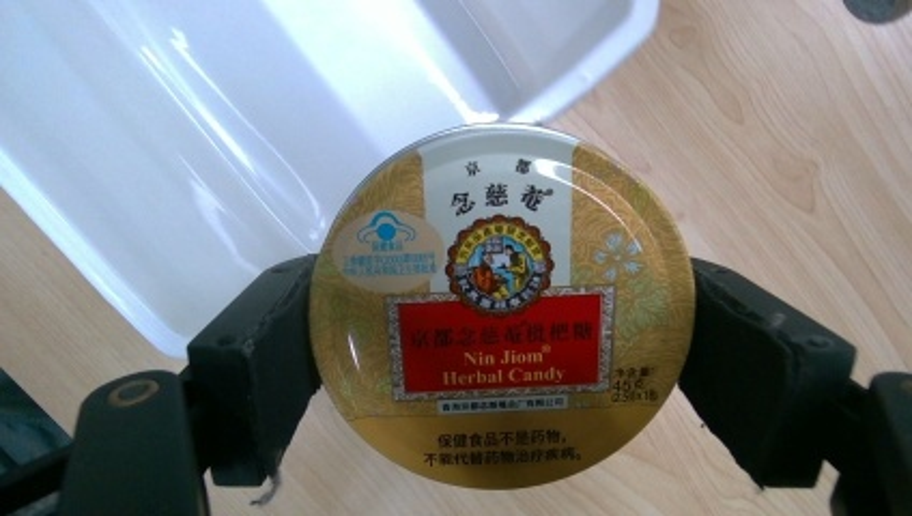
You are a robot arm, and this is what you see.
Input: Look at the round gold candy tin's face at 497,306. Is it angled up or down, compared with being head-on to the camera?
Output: Down
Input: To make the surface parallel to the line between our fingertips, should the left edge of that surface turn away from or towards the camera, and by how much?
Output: Turn it 1° away from the camera
